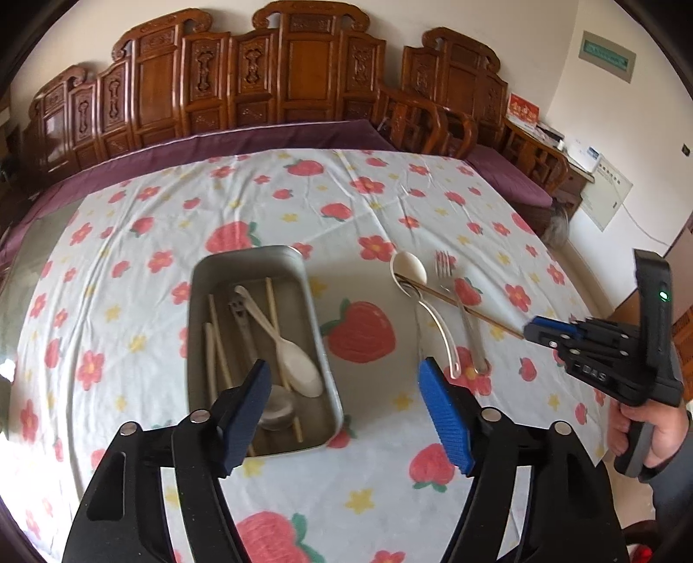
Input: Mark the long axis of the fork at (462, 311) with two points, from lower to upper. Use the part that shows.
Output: (485, 372) and (435, 252)
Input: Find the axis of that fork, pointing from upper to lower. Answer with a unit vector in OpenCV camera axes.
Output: x=0.15, y=0.77, z=-0.62
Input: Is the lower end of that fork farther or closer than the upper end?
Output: closer
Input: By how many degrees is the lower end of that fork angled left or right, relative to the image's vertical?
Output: 23 degrees right
